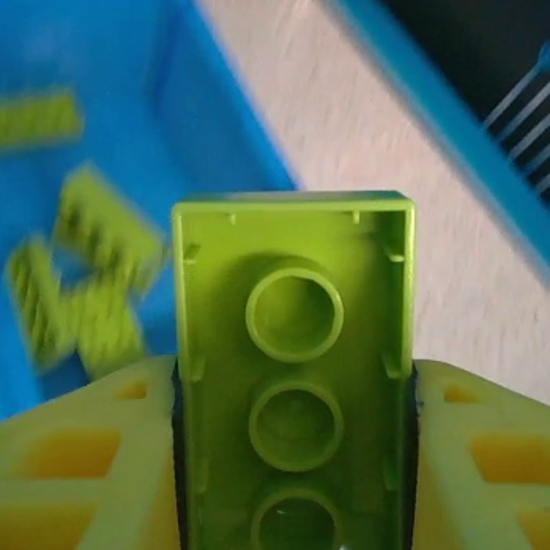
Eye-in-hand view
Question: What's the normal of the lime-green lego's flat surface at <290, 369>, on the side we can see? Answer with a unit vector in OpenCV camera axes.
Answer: (0.00, 0.20, -0.98)

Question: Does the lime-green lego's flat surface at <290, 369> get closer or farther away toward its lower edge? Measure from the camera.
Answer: farther away

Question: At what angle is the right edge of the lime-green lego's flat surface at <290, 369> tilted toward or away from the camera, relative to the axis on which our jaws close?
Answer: away from the camera by 3°

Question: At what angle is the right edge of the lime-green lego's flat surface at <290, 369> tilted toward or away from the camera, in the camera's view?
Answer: away from the camera by 2°

